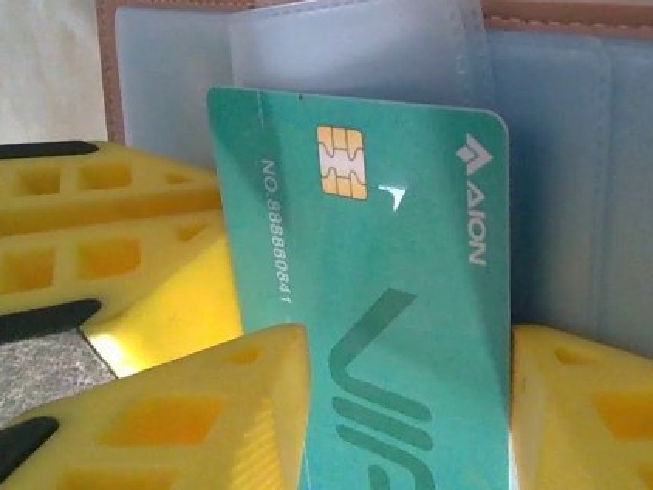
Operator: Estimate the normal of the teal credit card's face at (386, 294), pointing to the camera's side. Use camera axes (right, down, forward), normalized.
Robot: (-0.60, 0.39, -0.69)
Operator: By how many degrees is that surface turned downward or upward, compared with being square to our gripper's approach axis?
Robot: Up by 9°
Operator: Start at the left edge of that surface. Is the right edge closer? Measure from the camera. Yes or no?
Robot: Yes
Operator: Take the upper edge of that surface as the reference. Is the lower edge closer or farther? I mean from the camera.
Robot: Farther
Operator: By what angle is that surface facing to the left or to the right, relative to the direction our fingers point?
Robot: Left by 31°
